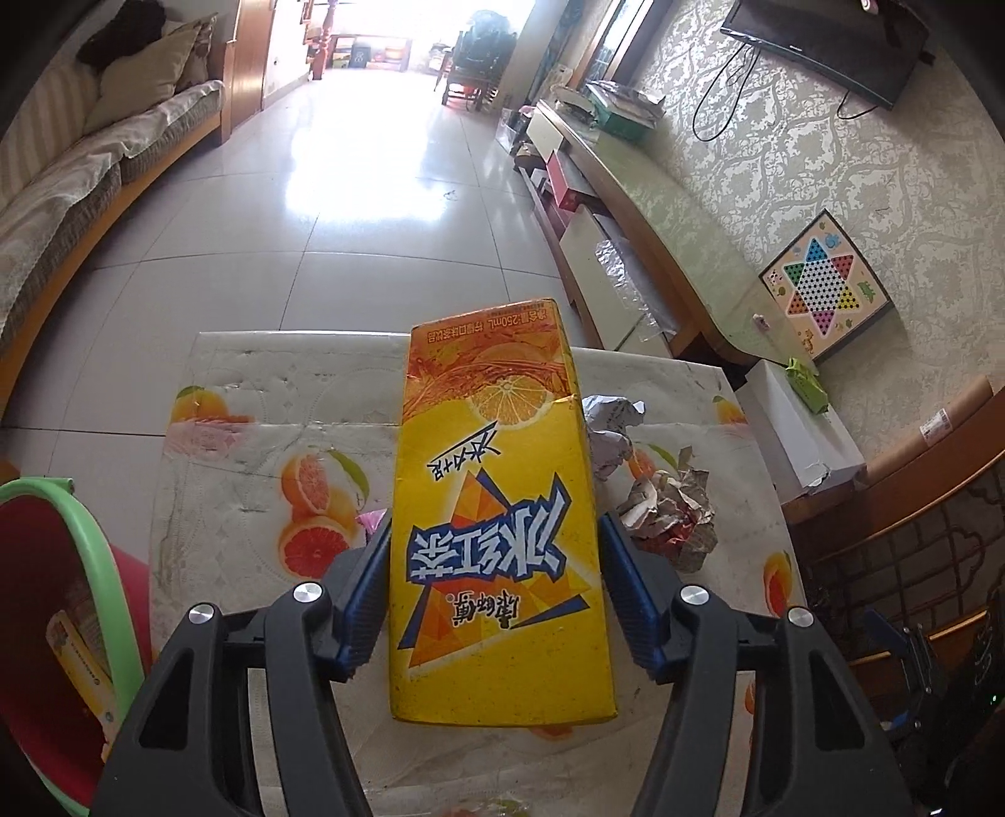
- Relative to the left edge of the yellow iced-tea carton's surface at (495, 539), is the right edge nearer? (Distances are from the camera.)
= Yep.
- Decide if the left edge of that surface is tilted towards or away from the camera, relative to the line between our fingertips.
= Away.
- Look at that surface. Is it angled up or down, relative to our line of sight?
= Up.
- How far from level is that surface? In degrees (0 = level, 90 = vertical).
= 30 degrees.
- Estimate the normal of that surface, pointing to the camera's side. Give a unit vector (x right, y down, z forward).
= x=-0.21, y=-0.55, z=-0.81
